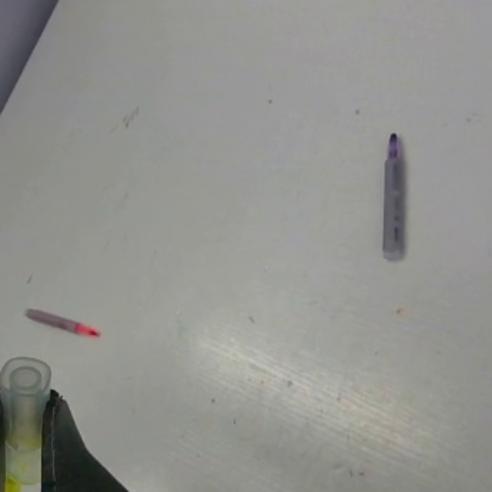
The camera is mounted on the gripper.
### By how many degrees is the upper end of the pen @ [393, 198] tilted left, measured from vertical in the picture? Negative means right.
-1

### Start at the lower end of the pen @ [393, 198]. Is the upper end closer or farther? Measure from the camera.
farther

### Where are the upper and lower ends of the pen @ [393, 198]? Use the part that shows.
[394, 134] and [392, 260]

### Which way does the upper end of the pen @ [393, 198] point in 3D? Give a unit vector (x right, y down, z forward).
x=0.06, y=-0.90, z=0.43

